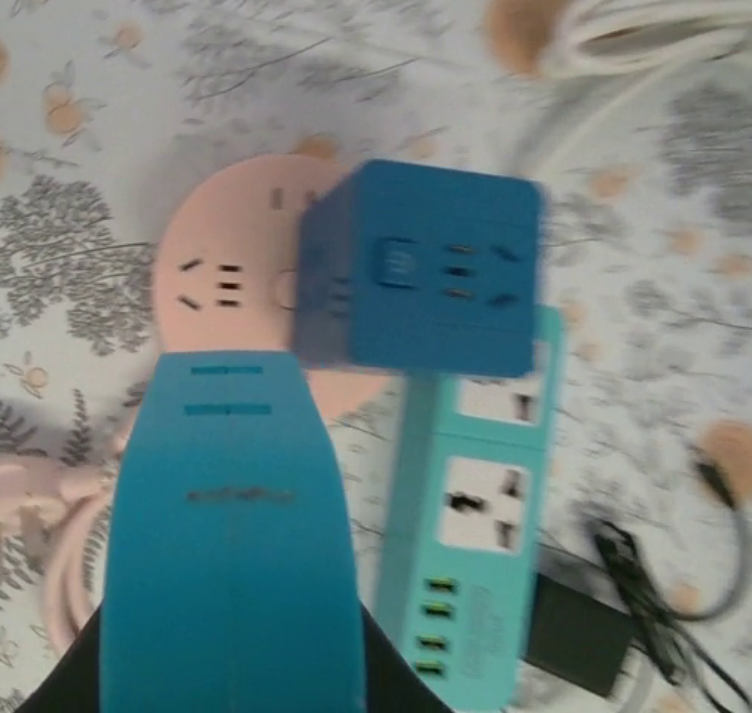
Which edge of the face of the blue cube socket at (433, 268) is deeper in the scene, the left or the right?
Right
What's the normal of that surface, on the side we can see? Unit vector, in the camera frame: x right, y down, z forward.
[0.39, -0.01, -0.92]
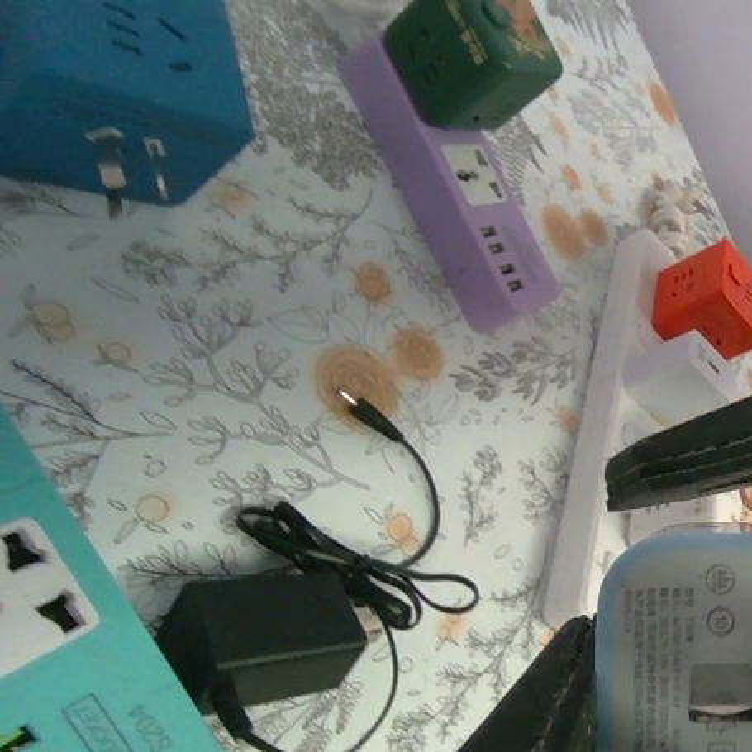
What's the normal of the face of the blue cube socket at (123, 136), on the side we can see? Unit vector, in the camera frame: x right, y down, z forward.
[0.21, 0.93, -0.29]
